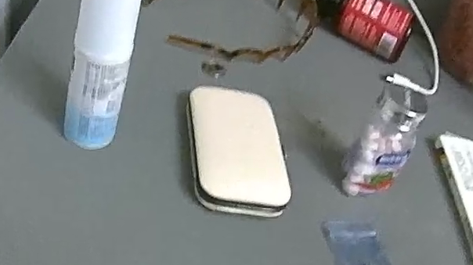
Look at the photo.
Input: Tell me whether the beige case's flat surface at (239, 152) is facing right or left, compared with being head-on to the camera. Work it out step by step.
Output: Normal (right, down, forward): x=0.29, y=-0.70, z=-0.66
Result: Right
